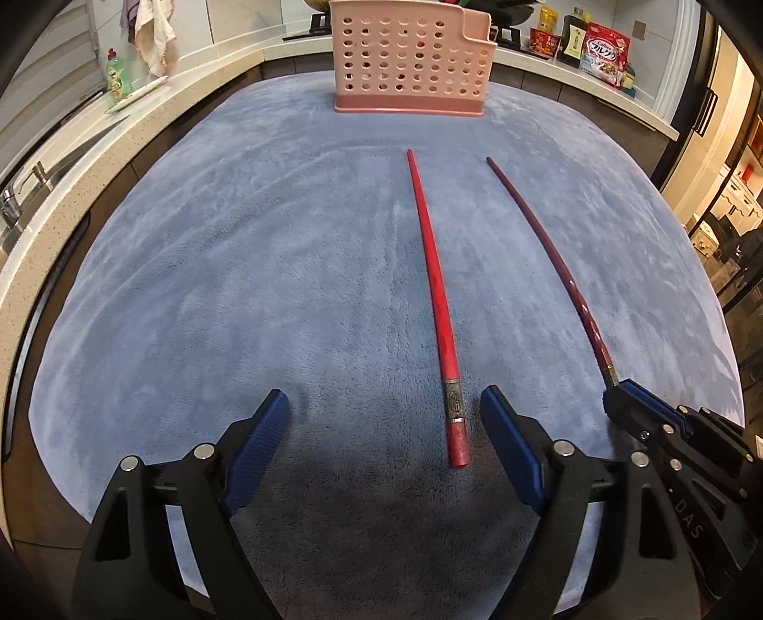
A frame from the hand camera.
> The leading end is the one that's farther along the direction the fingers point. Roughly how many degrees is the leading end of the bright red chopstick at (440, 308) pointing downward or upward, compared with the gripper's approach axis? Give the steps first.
Ends: upper (408, 149); lower (460, 468)
Axis, lower to upper (right, down, forward): [-0.04, -0.86, 0.52]
Fingers: [-0.01, -0.27, 0.96]
Result: 44° upward
